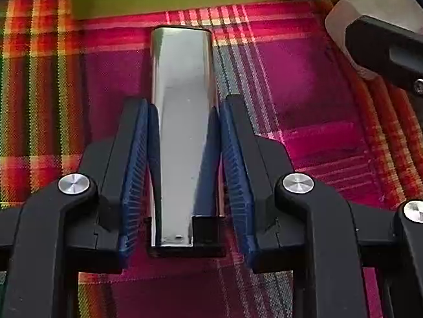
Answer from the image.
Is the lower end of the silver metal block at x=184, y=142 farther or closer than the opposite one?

Closer

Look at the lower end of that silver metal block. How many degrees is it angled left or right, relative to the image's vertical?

1 degree right

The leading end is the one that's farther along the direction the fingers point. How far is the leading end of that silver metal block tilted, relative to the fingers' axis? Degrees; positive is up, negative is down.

36

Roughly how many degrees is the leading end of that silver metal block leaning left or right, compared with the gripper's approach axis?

0 degrees

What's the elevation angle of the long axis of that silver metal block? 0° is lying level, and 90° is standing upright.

1 degree

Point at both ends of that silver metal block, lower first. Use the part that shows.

x=186, y=257 and x=182, y=26

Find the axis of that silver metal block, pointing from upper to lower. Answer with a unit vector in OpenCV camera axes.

[0.05, 0.96, -0.29]

